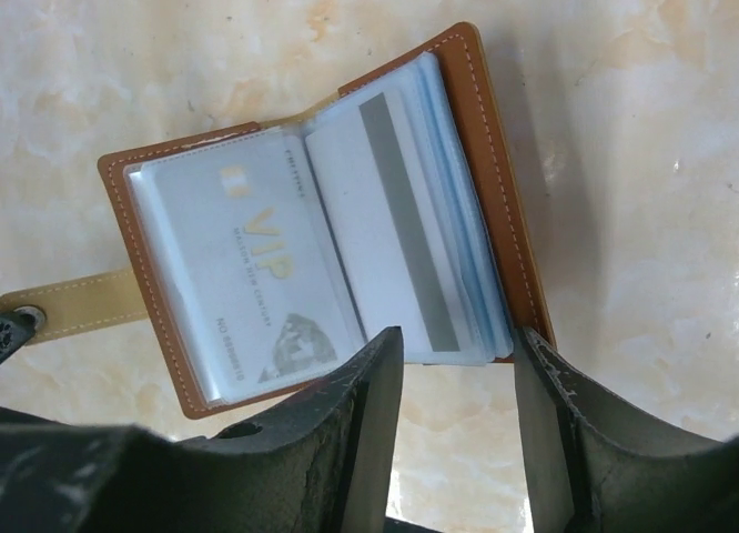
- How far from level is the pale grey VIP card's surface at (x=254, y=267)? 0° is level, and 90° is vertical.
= 30°.
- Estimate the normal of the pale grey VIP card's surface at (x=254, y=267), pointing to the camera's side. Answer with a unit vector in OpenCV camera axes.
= [-0.02, 0.07, -1.00]
